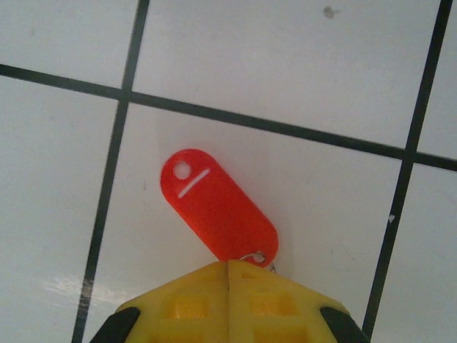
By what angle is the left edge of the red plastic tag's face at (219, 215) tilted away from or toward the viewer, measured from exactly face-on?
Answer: away by 3°
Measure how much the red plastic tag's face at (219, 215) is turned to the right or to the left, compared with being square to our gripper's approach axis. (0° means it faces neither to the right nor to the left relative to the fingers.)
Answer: left by 2°
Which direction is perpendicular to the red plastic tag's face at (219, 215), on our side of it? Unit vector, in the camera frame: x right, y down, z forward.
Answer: [-0.02, 0.03, -1.00]
